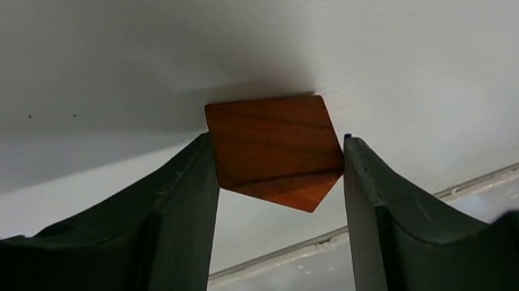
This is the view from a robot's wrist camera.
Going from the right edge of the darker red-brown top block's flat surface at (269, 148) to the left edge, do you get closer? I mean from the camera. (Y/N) Y
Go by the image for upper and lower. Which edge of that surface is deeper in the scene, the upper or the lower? upper
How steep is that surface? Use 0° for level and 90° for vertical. 81 deg
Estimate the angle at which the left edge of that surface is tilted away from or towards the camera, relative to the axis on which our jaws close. towards by 12 deg
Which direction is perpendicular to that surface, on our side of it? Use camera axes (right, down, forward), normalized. x=0.13, y=-0.37, z=-0.92
